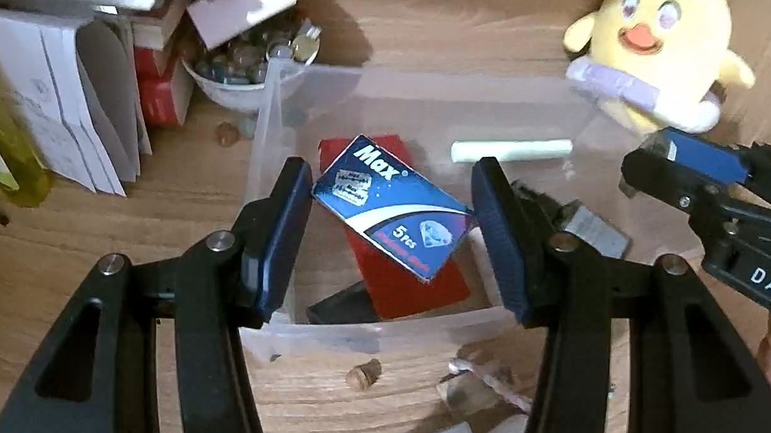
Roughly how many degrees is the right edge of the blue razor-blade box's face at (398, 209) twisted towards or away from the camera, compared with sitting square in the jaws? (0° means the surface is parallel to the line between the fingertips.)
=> 1° towards
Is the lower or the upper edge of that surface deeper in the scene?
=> upper
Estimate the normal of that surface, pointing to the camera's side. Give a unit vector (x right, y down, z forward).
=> [-0.01, -0.24, -0.97]
